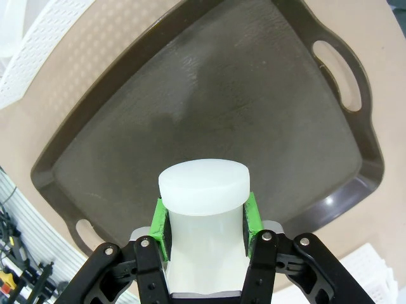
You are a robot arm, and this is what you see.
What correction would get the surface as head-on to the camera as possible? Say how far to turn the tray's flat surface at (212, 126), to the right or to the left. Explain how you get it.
Normal (right, down, forward): (-0.08, 0.38, -0.92)
Result: Turn it to the right by 2 deg
